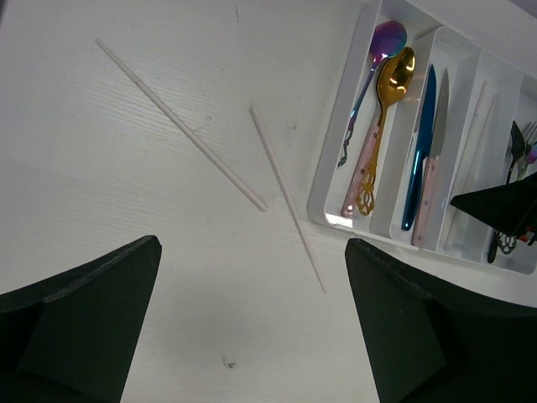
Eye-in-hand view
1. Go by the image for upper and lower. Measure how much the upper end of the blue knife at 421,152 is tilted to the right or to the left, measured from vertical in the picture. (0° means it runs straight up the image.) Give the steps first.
Ends: upper 436,65; lower 406,230
Result: Right by 10 deg.
